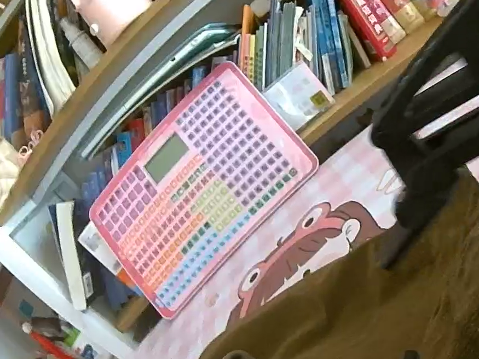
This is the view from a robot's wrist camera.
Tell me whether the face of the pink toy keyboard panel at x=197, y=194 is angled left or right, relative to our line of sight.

left

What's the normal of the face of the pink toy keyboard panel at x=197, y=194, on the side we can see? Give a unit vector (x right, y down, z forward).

x=-0.28, y=-0.10, z=-0.96

